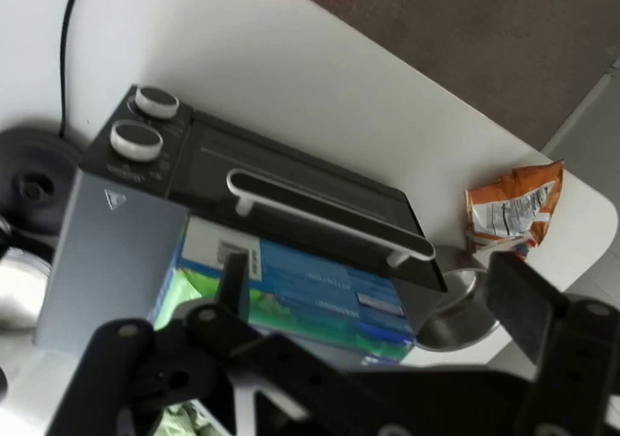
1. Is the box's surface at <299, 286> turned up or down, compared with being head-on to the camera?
up
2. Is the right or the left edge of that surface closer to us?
left
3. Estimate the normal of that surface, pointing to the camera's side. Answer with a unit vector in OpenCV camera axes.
x=0.42, y=-0.79, z=-0.45
